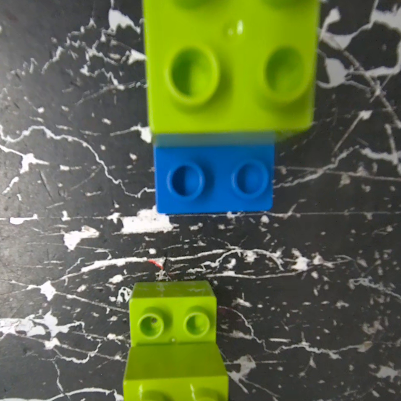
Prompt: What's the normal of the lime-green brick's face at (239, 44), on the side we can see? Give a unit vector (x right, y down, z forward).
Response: (0.07, 0.10, -0.99)

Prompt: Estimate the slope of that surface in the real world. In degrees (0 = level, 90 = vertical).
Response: 4 degrees

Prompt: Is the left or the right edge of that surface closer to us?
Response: the left edge

